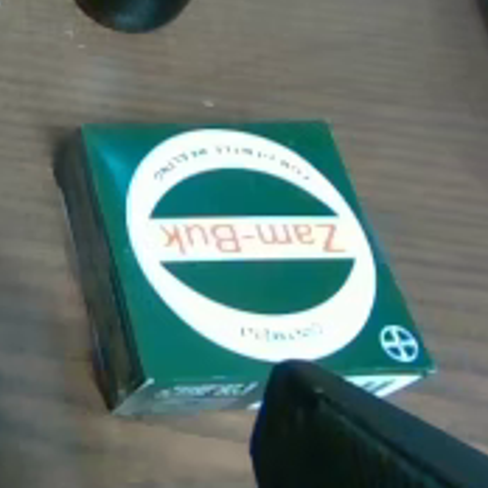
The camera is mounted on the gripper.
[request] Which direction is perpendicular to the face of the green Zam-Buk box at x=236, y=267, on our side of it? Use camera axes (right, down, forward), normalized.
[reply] x=0.43, y=-0.42, z=-0.80
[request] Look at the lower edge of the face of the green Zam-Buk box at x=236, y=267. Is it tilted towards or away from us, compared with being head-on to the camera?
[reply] towards us
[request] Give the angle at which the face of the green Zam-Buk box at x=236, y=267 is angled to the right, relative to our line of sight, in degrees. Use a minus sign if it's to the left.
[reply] 28
